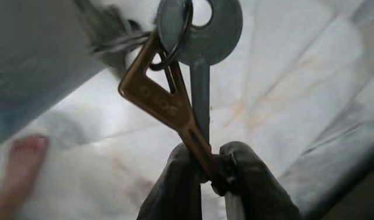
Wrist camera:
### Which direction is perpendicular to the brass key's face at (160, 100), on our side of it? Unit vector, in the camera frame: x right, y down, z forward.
x=0.61, y=-0.30, z=-0.74

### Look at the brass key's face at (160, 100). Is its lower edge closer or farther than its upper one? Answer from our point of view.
closer

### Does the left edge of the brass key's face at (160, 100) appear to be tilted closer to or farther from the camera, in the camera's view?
closer

